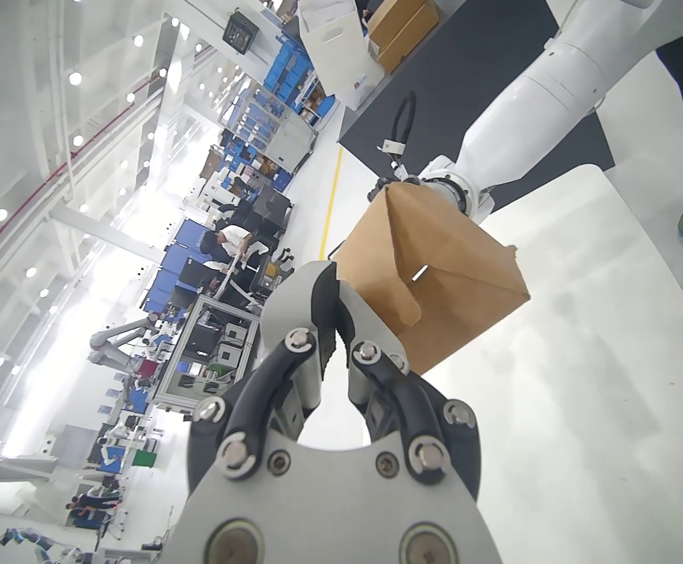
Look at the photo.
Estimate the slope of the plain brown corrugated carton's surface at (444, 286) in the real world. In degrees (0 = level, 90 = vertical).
49°

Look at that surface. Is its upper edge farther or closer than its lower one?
Closer

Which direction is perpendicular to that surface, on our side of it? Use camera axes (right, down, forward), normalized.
[-0.41, 0.24, -0.88]

